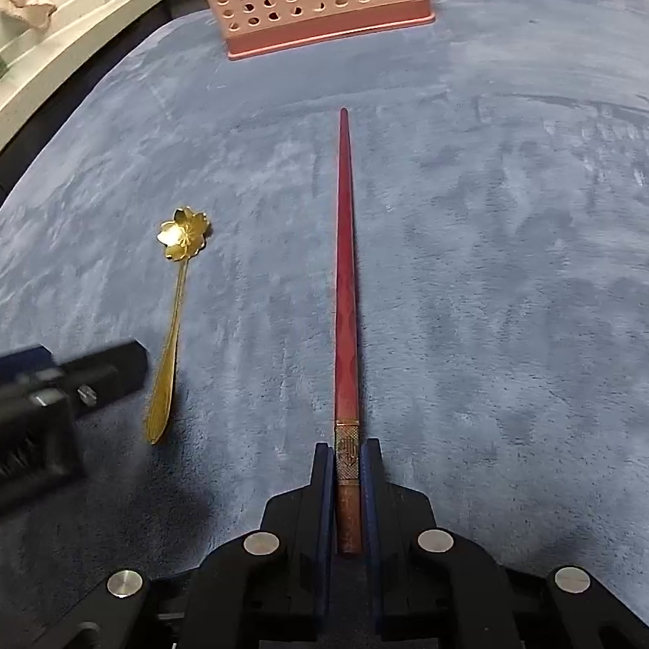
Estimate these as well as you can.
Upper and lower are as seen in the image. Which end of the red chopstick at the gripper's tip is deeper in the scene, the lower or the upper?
upper

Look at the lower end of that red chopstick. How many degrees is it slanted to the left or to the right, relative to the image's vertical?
0°

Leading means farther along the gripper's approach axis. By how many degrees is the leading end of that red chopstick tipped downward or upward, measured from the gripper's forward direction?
up by 42°

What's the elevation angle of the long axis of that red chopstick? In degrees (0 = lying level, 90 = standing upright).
5°

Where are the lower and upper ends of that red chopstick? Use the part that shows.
[347, 554] and [344, 108]

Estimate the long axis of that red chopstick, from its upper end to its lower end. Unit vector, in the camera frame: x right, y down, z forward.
x=-0.02, y=0.80, z=-0.59

